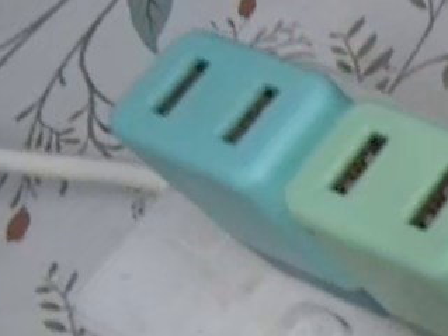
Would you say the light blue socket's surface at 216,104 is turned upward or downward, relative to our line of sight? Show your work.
Normal (right, down, forward): x=-0.59, y=-0.57, z=-0.58
Result: up

